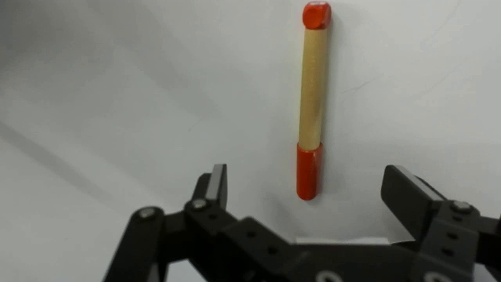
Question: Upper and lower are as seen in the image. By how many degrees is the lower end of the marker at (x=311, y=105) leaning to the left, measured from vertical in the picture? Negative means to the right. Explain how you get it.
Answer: Ends: lower (x=306, y=200); upper (x=317, y=1)
Result: 3

